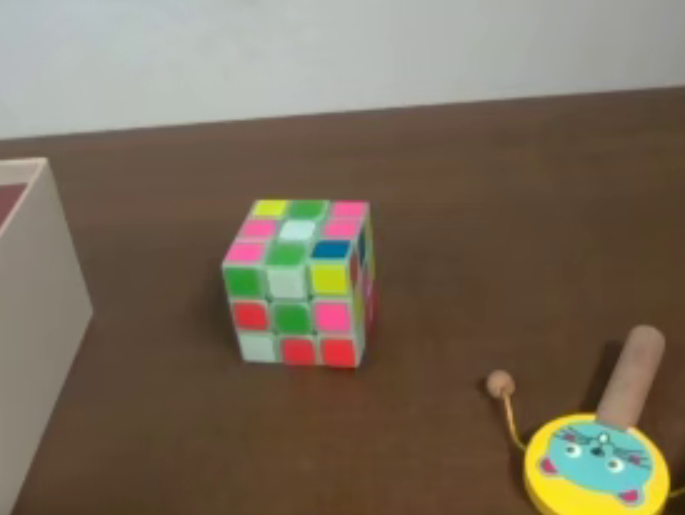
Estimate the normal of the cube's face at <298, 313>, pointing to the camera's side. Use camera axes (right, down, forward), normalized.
[-0.15, 0.54, -0.83]
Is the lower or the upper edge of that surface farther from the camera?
lower
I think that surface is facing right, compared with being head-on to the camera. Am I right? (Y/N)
N
